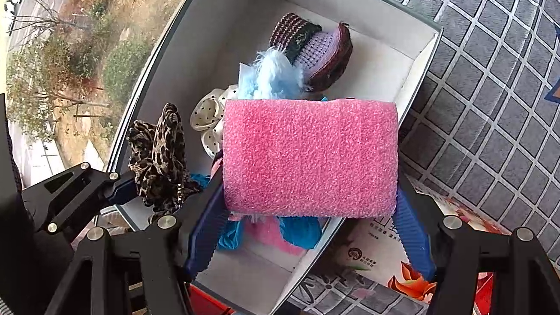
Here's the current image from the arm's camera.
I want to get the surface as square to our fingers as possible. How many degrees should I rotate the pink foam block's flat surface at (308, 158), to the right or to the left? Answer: Turn it right by 3°.
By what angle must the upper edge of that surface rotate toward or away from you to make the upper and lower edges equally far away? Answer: Turn it away from me by 4°.
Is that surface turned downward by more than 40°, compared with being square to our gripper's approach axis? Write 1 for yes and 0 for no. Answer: 0
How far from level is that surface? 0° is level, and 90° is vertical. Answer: 9°.
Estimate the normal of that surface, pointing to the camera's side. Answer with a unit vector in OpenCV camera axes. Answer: x=-0.16, y=0.06, z=-0.98
